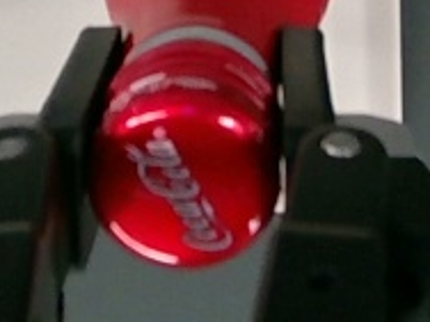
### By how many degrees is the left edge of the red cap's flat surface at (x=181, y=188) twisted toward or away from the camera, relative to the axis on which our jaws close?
1 degree toward

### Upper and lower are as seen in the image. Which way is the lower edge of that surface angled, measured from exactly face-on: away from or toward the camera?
Away

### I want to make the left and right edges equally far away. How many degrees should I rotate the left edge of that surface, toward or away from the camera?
Turn it 4 degrees toward the camera

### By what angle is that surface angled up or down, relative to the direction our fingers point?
2 degrees down

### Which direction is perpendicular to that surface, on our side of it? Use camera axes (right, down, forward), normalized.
[-0.02, 0.55, -0.83]

